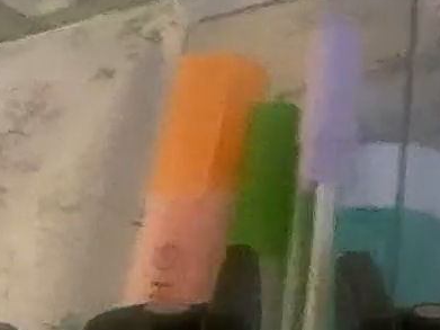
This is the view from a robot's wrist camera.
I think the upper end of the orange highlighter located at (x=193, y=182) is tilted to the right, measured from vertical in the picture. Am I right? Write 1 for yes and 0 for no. 1
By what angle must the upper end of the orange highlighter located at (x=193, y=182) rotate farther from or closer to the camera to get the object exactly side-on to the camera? turn it closer to the camera by 20°
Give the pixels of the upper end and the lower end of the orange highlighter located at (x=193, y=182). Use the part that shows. (x=224, y=51) and (x=165, y=312)
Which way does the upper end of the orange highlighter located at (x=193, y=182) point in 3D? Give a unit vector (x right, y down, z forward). (0.20, -0.91, 0.36)
